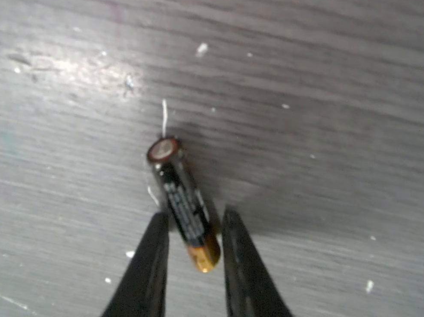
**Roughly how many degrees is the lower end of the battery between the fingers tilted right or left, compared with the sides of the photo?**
23 deg right

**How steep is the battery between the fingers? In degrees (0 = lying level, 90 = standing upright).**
5 deg

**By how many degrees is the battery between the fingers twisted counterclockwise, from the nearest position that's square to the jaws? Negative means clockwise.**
20

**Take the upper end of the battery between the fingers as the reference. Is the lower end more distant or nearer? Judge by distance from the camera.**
more distant

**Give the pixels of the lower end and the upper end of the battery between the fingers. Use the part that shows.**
<212, 269> and <158, 139>

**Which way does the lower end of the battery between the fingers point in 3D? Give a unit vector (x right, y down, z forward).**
x=0.31, y=0.77, z=0.56

